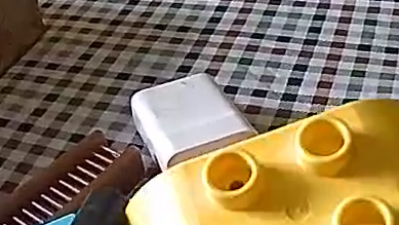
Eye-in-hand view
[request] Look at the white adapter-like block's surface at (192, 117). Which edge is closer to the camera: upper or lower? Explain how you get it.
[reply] Normal (right, down, forward): (-0.12, -0.81, -0.58)
Result: lower
